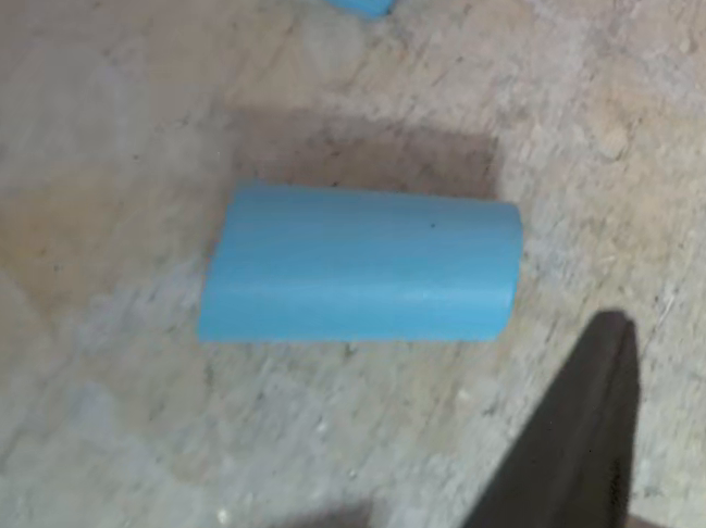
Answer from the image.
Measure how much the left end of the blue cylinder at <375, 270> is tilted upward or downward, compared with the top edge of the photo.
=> upward by 1°
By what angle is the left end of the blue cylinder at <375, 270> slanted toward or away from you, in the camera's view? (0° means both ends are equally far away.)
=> toward me by 5°
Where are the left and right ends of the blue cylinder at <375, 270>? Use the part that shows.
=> <208, 268> and <520, 272>
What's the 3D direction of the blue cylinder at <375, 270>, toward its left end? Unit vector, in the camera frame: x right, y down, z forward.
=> (-0.99, -0.11, -0.07)
